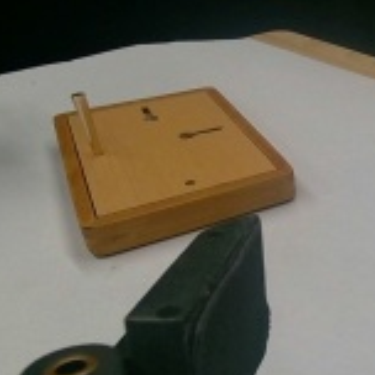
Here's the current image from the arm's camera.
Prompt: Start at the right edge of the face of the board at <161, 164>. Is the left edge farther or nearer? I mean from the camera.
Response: Farther

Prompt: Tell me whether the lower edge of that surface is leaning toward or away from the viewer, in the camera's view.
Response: Toward

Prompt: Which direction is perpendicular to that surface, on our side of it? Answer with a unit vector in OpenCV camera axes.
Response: x=-0.17, y=-0.85, z=-0.49

